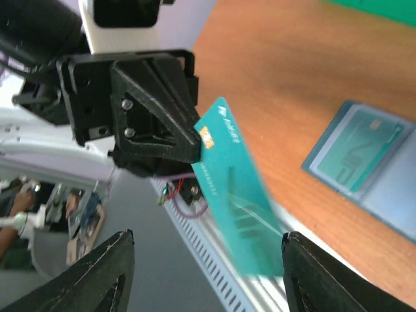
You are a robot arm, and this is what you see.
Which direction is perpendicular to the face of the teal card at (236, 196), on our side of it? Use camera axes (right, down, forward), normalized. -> x=-0.79, y=0.26, z=-0.55
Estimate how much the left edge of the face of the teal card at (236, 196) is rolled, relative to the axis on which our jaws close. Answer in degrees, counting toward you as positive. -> -52
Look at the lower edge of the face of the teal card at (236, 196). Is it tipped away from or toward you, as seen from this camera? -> away
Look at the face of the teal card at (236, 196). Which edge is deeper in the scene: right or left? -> left
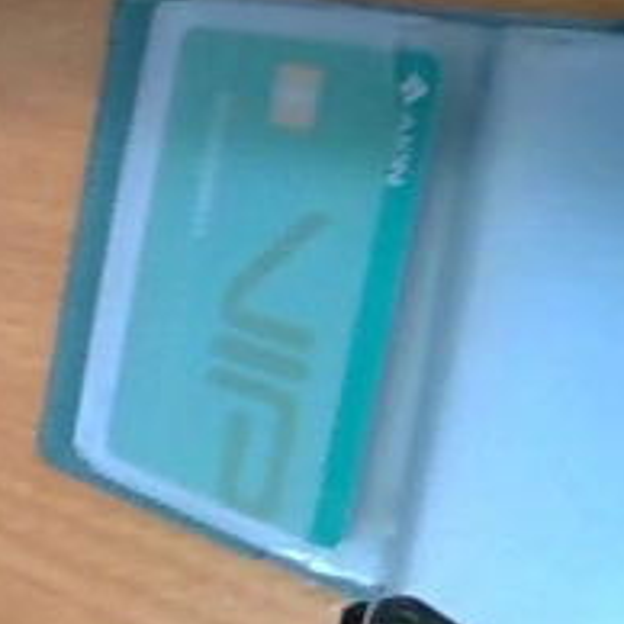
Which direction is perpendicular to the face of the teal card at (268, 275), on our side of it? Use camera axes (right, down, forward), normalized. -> x=-0.56, y=0.01, z=-0.83
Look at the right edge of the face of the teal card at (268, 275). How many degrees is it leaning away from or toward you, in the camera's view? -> toward by 36 deg
